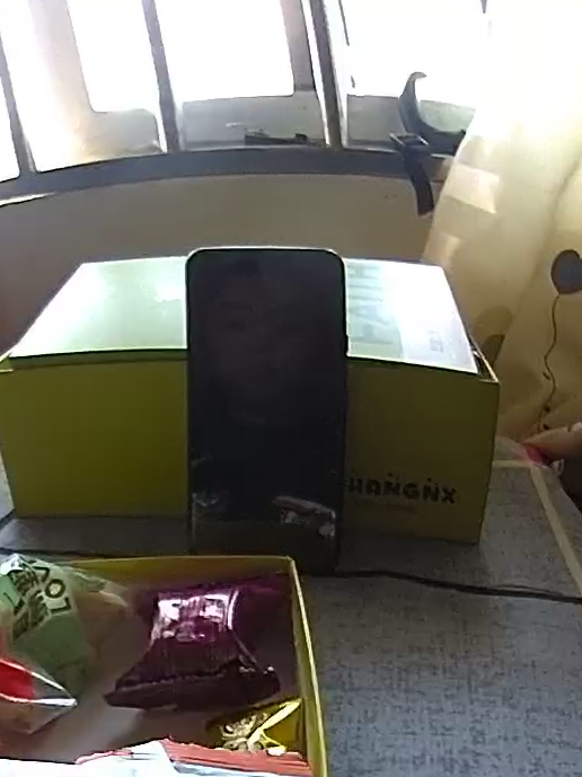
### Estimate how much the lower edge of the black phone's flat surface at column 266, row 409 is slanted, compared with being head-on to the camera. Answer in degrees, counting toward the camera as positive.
2

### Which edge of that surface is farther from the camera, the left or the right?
Left.

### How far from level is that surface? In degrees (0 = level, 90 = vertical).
69 degrees.

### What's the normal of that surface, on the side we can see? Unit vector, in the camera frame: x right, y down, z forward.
x=-0.12, y=-0.06, z=-0.99

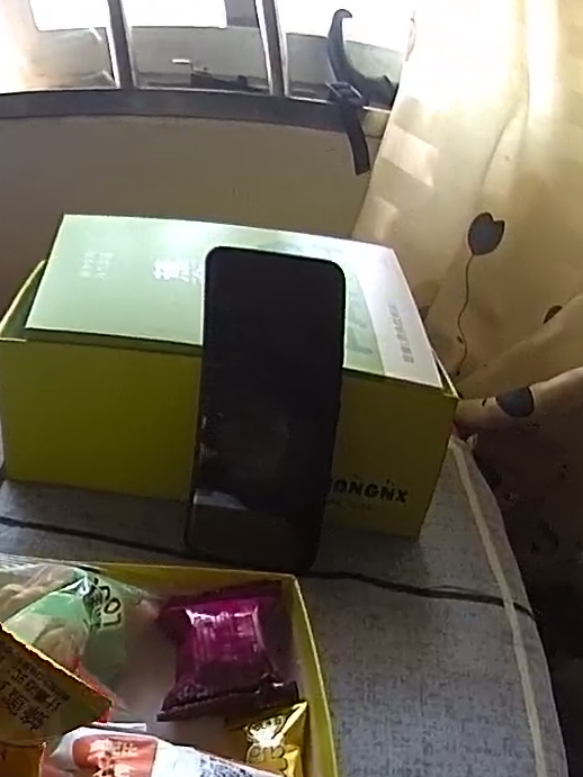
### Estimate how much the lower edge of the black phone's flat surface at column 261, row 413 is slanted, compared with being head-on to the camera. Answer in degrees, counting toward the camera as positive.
-7

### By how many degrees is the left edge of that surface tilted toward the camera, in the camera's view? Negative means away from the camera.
1

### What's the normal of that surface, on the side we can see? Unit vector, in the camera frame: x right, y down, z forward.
x=0.07, y=0.09, z=-0.99

